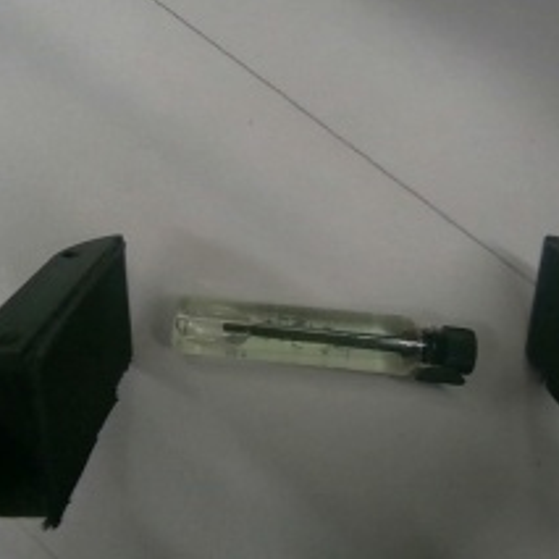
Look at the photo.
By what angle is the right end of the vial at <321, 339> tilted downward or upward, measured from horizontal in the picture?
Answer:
6 deg downward.
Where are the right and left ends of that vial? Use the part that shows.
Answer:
<476, 356> and <173, 323>
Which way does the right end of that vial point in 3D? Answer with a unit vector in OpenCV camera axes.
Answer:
[0.99, 0.09, -0.13]
